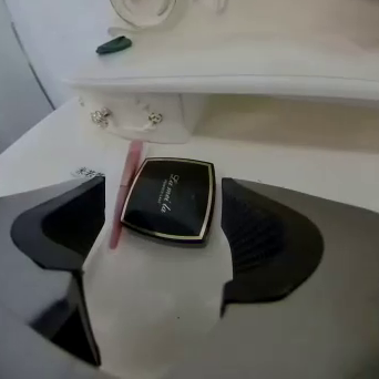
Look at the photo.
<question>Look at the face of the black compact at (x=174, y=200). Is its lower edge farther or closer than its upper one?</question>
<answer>closer</answer>
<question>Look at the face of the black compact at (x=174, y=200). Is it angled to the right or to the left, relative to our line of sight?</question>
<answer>left</answer>
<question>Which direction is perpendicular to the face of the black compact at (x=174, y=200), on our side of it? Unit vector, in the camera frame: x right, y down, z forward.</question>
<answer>(-0.11, -0.40, -0.91)</answer>
